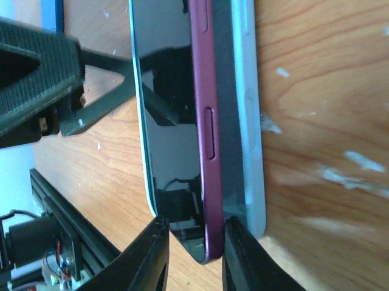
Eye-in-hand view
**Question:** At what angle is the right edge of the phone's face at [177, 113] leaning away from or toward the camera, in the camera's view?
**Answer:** 59 deg toward the camera

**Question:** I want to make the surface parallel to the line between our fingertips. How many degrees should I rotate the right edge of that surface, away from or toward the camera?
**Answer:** turn it 54 deg away from the camera

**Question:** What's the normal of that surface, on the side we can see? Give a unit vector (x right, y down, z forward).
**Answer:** (-0.82, 0.08, -0.56)

